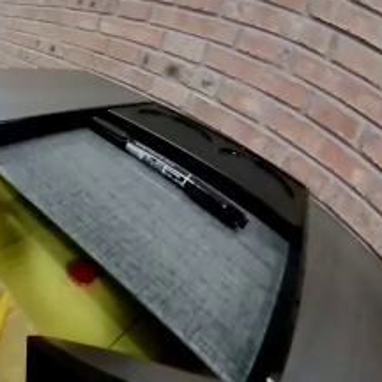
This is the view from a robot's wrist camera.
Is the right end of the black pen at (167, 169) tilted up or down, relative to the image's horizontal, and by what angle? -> Down by 34°
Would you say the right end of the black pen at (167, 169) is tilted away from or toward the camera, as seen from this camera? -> Toward
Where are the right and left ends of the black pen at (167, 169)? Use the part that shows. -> (244, 225) and (91, 122)
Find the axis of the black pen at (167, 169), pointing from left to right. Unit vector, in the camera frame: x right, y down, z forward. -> x=0.79, y=0.57, z=-0.24
